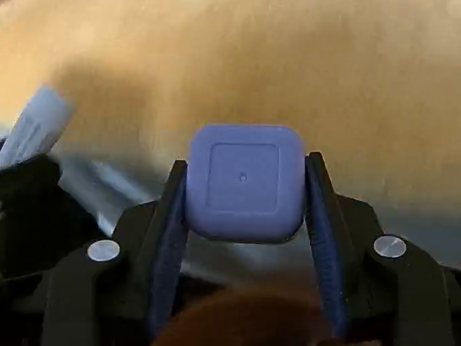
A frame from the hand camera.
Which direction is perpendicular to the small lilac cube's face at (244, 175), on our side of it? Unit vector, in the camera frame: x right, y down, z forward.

x=-0.11, y=-0.22, z=-0.97

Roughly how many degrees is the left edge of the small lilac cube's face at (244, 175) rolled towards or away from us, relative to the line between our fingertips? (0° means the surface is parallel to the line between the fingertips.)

4° away from us

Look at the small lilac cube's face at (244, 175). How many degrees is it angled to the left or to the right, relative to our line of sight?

4° to the left

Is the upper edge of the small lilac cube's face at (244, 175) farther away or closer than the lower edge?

farther away

